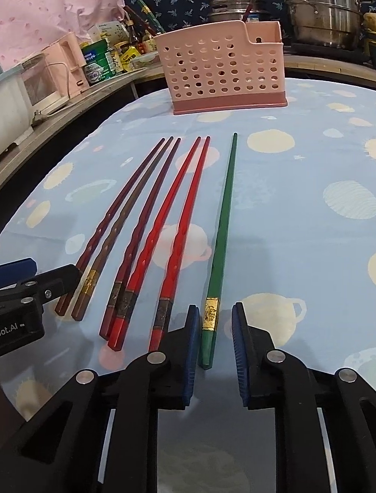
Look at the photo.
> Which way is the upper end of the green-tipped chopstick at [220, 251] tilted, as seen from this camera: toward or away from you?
away
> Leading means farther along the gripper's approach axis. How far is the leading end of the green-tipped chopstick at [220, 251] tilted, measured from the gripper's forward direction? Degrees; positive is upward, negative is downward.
40
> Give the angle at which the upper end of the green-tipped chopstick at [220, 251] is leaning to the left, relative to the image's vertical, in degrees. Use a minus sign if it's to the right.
-8
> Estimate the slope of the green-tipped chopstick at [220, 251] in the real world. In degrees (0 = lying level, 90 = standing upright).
1 degree
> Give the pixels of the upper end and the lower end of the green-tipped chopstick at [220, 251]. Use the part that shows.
[235, 132] and [204, 369]
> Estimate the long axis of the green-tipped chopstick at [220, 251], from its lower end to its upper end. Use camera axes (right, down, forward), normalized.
[0.18, -0.79, 0.59]
